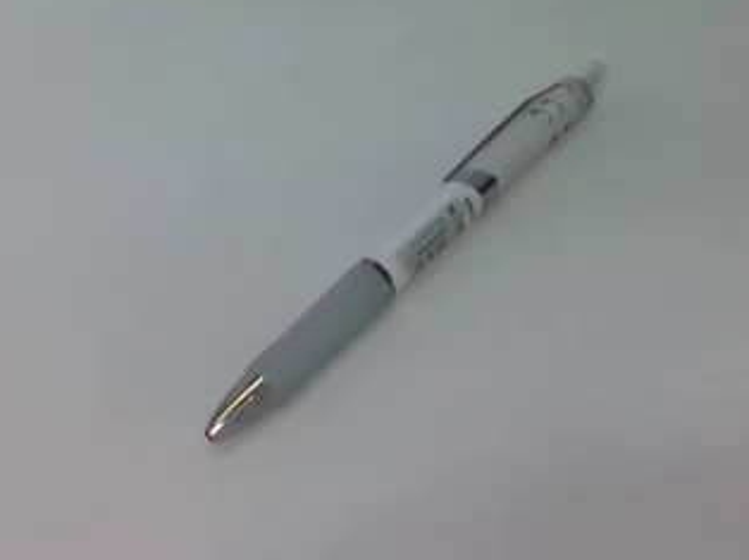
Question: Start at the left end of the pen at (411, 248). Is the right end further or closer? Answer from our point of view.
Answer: Further.

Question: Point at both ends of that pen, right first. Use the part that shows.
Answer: (601, 65) and (210, 441)

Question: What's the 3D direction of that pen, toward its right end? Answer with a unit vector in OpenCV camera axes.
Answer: (0.64, -0.60, 0.48)

